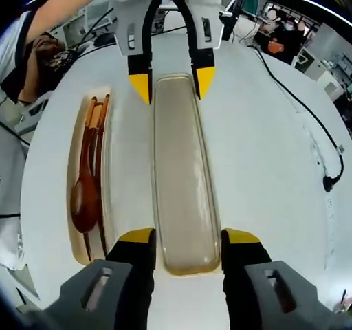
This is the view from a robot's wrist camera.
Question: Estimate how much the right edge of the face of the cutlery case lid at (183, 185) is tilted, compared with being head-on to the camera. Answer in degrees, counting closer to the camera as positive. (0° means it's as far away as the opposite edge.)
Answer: 1

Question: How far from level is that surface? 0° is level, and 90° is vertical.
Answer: 8°

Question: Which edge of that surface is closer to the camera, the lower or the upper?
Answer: The lower edge

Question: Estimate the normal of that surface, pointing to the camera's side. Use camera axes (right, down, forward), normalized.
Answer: x=-0.06, y=-0.34, z=-0.94

